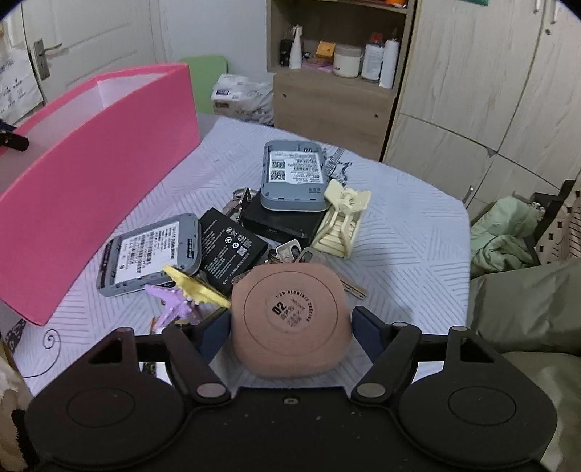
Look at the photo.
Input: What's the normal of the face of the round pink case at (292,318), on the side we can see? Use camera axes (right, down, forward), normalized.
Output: x=0.03, y=-0.61, z=-0.79
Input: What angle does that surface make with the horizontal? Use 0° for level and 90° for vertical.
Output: 3 degrees.
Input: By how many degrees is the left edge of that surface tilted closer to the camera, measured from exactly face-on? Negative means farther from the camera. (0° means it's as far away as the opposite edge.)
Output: 2
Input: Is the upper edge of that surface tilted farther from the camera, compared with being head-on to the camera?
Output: Yep.
